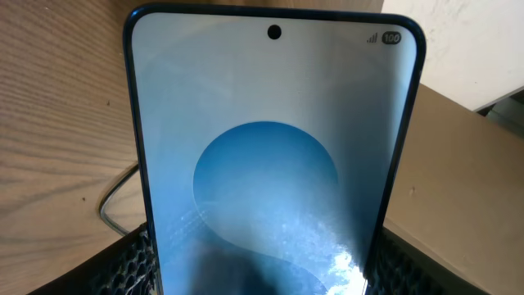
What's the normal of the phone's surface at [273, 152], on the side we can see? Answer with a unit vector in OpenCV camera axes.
[-0.02, 0.31, -0.95]
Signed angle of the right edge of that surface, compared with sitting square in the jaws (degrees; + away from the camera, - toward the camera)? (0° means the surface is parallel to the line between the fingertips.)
-1
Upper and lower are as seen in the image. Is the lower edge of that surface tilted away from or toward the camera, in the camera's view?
away
